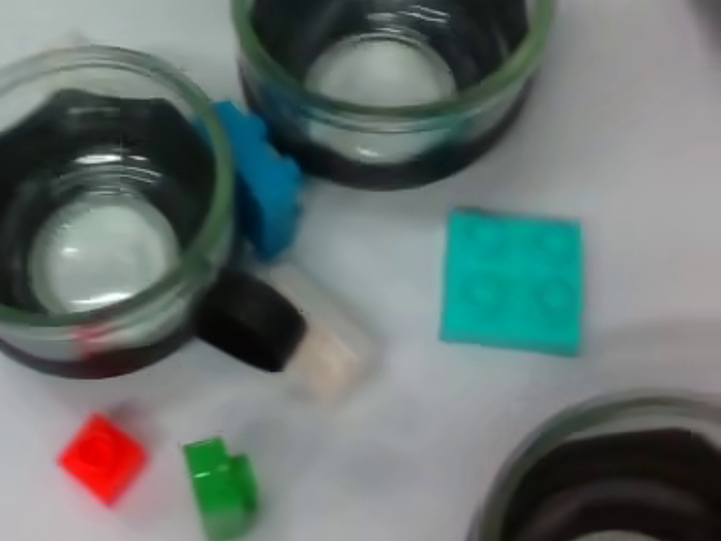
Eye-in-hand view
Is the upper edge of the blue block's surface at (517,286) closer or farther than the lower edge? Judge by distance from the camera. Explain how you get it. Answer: Normal (right, down, forward): (0.03, -0.34, -0.94)
Result: farther
